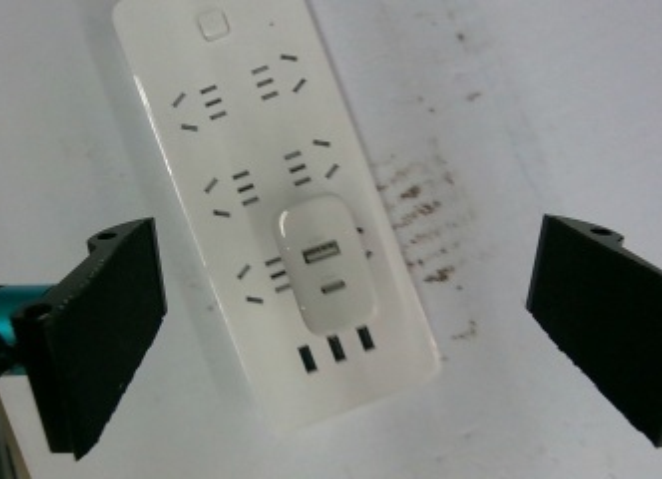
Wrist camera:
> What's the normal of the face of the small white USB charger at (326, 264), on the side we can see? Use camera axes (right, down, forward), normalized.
(0.07, -0.01, -1.00)
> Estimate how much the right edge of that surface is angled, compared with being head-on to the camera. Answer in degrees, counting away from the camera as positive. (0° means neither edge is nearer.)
3
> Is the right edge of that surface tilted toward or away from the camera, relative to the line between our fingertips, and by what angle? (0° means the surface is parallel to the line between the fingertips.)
0 deg
